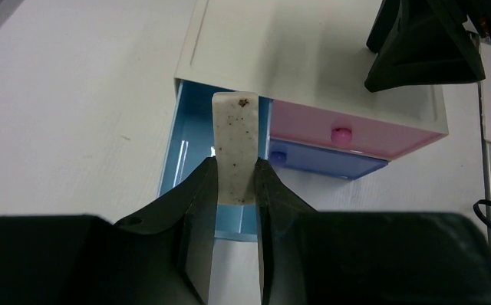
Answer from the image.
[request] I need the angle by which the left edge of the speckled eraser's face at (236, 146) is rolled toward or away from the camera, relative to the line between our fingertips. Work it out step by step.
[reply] Normal (right, down, forward): x=0.03, y=0.37, z=-0.93
Line between the fingertips: x=1.00, y=-0.01, z=-0.01
Result: 2 deg toward
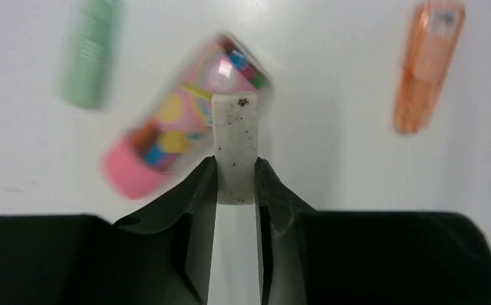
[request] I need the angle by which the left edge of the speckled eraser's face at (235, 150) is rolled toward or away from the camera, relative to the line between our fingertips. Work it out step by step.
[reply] Normal (right, down, forward): x=0.07, y=0.46, z=-0.89
Line between the fingertips: x=1.00, y=-0.01, z=-0.01
Result: 4 deg toward
